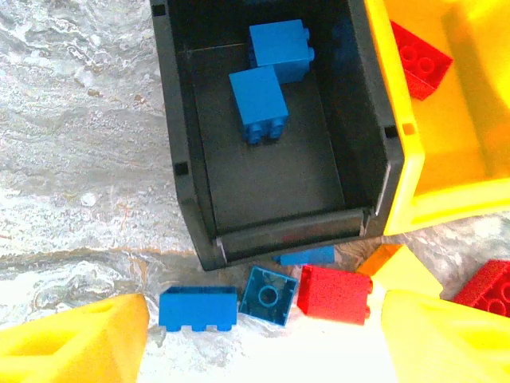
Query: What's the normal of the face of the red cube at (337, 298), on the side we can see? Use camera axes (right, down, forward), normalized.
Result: x=0.05, y=-0.15, z=-0.99
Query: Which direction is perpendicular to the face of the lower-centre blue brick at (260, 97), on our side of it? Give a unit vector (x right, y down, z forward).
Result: x=0.05, y=-0.16, z=-0.99
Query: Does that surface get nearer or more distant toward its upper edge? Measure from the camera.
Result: More distant.
